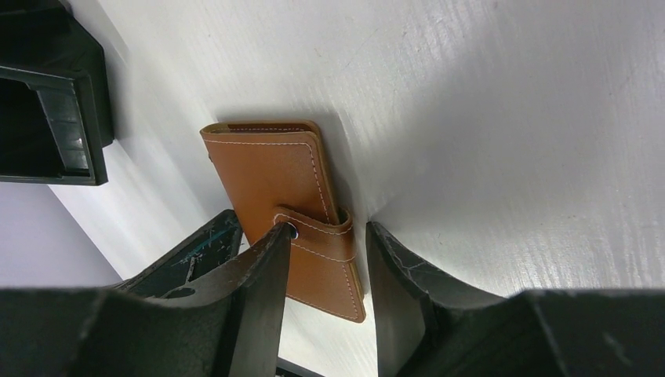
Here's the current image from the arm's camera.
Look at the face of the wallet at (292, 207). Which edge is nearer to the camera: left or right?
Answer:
the right edge
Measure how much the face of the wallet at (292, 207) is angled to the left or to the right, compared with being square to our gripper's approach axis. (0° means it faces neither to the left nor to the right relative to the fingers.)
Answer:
34 deg to the left
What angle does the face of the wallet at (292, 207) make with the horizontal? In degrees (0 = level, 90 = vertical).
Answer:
2 deg
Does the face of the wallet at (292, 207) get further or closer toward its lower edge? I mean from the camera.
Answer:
further
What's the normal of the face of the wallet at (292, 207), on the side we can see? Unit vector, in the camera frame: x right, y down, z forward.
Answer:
(-0.55, 0.50, -0.67)
